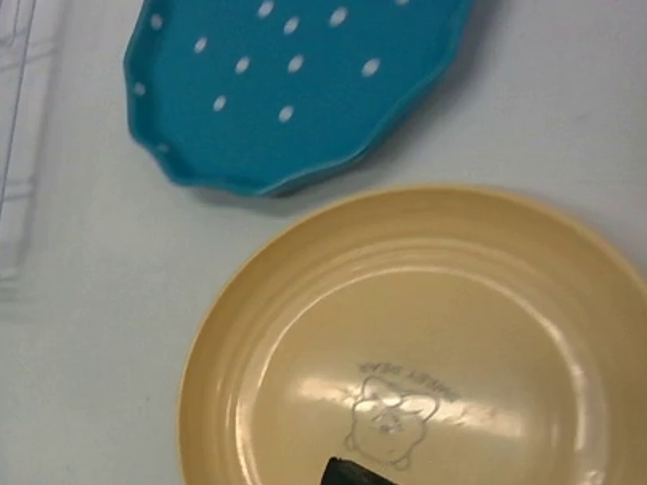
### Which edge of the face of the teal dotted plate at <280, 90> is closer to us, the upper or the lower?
The lower edge

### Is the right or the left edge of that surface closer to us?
The right edge

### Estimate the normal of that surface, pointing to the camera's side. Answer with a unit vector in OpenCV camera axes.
[-0.33, -0.34, -0.88]

